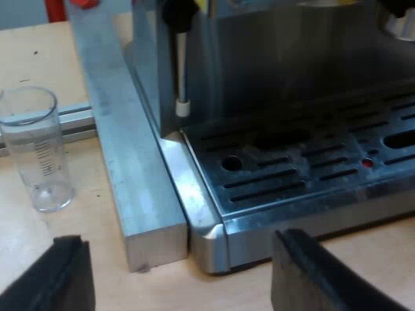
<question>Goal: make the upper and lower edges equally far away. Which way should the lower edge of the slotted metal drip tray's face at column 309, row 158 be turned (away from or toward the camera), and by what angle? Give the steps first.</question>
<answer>Normal (right, down, forward): (0.03, -0.72, -0.70)
Result: Turn it away from the camera by 46°.</answer>
